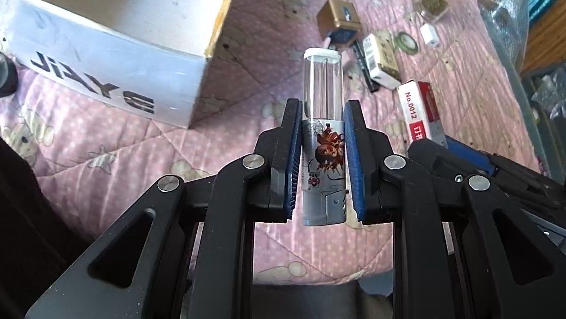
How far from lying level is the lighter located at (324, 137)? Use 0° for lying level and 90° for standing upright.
9°
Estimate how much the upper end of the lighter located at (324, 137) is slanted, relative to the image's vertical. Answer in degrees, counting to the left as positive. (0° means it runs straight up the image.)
-1
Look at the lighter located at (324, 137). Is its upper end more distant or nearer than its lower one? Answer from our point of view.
more distant
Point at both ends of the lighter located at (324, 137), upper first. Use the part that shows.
(325, 47) and (322, 226)
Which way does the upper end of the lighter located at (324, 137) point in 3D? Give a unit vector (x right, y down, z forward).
(0.07, -0.99, 0.13)
